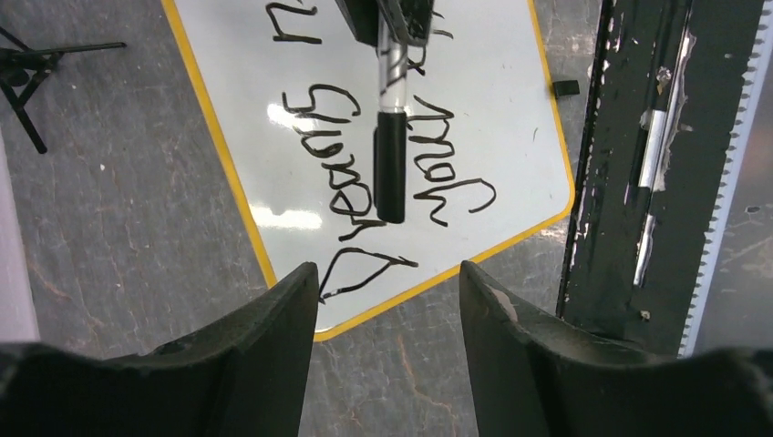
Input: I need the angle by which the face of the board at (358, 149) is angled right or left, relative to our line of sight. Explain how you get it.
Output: Normal (right, down, forward): x=0.44, y=0.01, z=-0.90
Result: right by 23 deg
